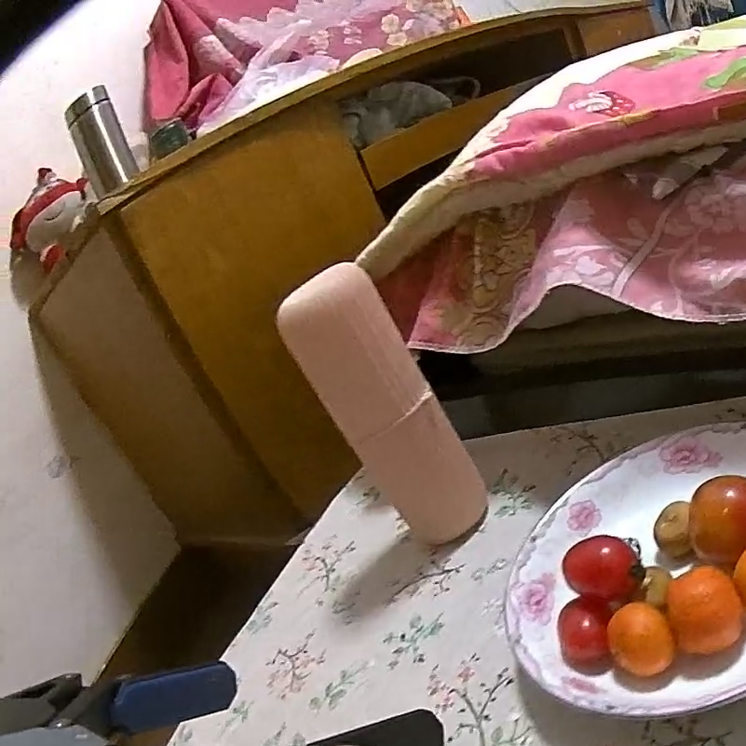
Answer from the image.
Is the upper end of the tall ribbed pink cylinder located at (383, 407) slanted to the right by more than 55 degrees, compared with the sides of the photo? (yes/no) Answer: No.
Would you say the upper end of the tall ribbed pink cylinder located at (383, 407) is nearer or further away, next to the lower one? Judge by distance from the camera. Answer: Nearer.
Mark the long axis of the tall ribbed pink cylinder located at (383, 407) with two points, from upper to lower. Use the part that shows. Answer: (311, 278) and (462, 535)
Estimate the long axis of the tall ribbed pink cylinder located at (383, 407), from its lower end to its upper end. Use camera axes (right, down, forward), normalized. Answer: x=-0.50, y=-0.81, z=-0.30
